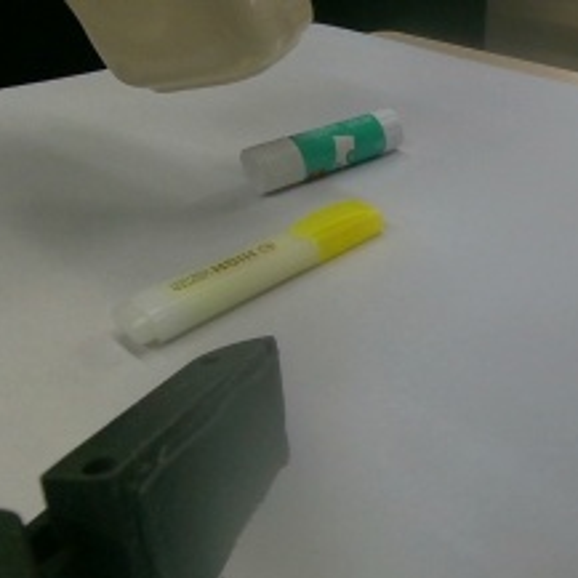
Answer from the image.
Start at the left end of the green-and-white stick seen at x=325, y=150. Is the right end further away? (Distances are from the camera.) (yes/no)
Yes
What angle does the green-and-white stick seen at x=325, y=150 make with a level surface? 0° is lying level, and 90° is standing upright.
0°
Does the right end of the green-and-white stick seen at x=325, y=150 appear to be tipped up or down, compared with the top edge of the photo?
Up
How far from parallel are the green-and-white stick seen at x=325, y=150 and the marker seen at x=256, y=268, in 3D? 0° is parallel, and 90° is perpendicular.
6°
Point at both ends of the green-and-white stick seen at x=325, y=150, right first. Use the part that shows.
x=400, y=125 and x=247, y=176
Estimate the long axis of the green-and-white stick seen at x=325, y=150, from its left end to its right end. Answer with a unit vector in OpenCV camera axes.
(0.85, -0.43, 0.31)
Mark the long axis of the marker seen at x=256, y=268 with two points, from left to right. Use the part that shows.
x=118, y=337 and x=378, y=208
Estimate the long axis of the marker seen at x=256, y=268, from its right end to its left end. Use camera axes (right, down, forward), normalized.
(-0.79, 0.46, -0.40)
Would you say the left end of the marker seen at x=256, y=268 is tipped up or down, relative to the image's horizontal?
Down
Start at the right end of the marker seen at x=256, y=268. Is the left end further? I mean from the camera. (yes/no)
No
